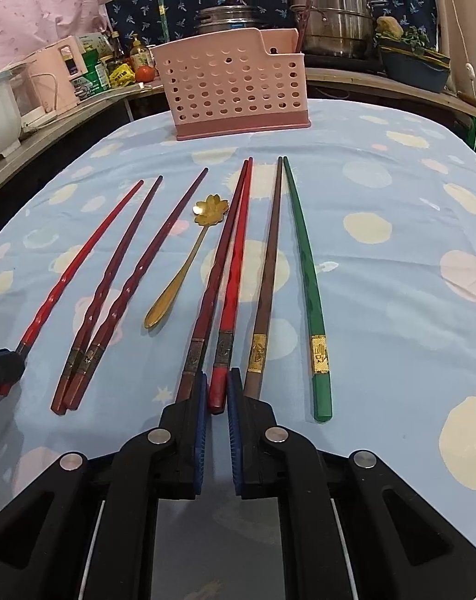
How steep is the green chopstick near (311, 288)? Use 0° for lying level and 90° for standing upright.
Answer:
0°
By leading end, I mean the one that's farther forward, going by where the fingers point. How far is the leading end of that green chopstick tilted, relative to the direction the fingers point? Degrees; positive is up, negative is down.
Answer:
39
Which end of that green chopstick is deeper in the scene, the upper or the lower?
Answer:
the upper end
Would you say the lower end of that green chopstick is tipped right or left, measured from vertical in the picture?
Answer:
right
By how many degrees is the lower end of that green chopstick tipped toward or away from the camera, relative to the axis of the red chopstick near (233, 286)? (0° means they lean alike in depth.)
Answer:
0°
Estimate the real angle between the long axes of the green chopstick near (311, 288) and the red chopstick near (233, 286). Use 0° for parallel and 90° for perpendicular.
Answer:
3°
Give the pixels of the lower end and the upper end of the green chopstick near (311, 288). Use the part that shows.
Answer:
(323, 422) and (284, 156)
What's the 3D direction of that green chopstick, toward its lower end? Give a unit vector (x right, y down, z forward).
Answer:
(-0.05, 0.78, -0.62)
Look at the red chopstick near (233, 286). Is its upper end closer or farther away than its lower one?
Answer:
farther away
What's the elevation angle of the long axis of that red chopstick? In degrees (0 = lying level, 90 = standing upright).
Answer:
1°
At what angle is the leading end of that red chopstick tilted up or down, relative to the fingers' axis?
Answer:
39° up
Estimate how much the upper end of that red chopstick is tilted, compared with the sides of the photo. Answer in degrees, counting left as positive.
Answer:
-8
